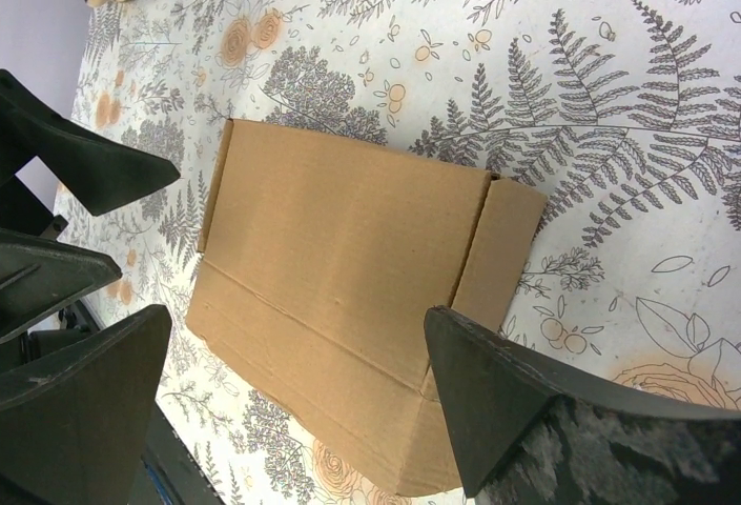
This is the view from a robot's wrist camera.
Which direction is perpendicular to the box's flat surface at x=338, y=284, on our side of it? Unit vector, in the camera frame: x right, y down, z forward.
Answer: (-0.59, -0.04, -0.81)
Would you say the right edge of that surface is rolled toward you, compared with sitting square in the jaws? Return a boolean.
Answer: True
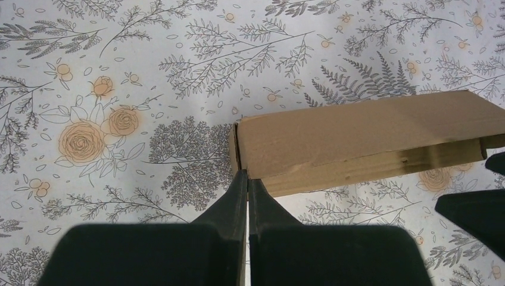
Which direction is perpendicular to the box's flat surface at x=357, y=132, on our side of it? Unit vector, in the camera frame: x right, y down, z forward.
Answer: (-0.03, -0.74, -0.67)
